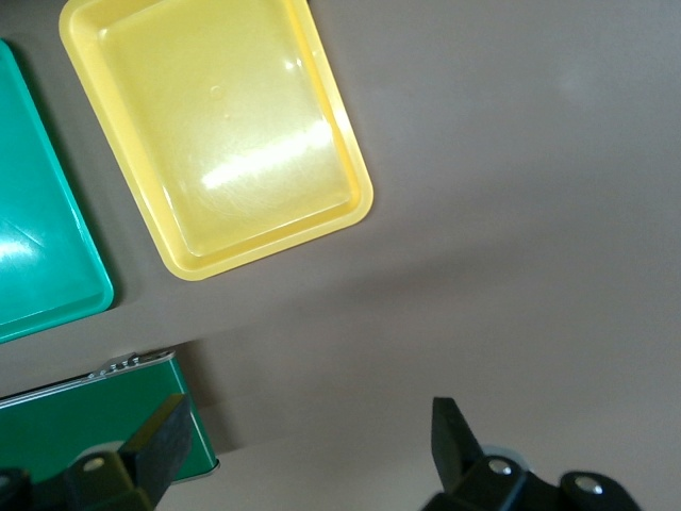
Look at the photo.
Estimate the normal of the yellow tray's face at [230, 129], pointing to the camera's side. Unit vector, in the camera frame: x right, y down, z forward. (-0.03, 0.19, -0.98)
